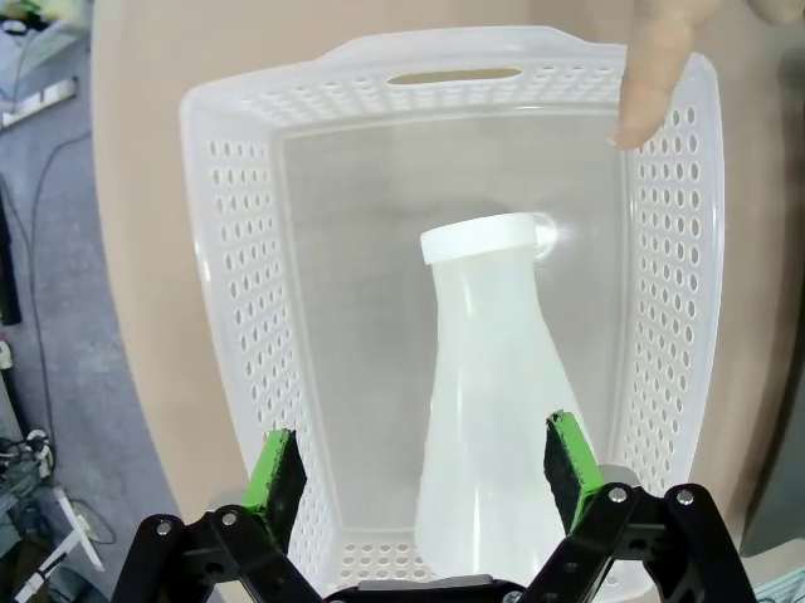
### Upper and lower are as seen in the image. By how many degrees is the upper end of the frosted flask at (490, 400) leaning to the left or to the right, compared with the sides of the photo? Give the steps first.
Ends: upper (487, 215); lower (484, 585)
Result: 0 degrees

